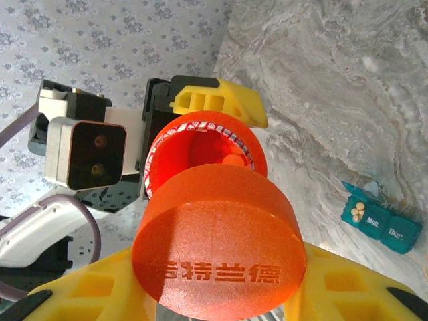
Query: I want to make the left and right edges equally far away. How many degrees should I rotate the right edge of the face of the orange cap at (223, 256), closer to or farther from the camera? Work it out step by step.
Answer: Normal (right, down, forward): (-0.03, 0.38, -0.92)
Result: 0 deg
